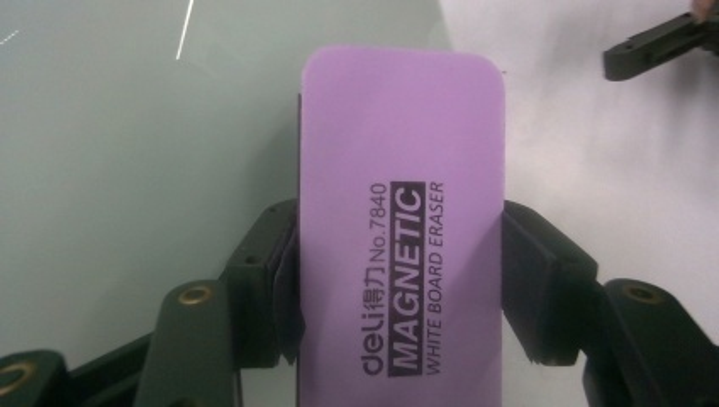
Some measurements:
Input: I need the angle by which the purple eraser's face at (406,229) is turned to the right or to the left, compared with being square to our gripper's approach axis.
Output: To the right by 6°.
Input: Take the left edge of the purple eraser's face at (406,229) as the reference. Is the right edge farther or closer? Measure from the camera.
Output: Farther.
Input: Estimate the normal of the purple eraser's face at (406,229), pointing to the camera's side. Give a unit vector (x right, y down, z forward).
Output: x=0.11, y=-0.04, z=-0.99
